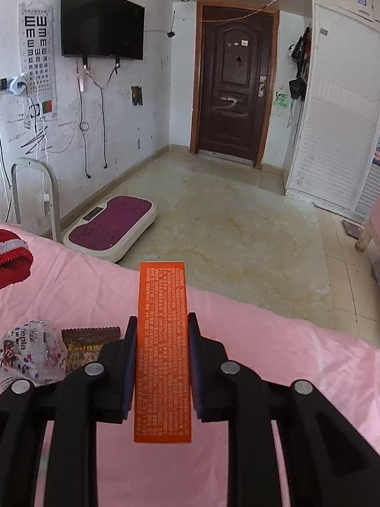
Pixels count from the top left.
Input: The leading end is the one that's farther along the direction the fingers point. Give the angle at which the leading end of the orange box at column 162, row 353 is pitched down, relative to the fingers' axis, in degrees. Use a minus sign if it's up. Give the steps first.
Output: Ends: upper column 164, row 261; lower column 159, row 443
Axis, lower to upper (right, down, forward): [-0.05, -0.79, 0.61]
Fingers: [-0.12, -0.22, 0.97]
Result: -40
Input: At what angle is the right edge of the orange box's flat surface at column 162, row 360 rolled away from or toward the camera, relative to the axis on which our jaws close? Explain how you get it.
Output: Normal (right, down, forward): [0.07, -0.61, -0.79]
Line between the fingertips: [0.99, 0.01, 0.12]
Result: 2° toward the camera.
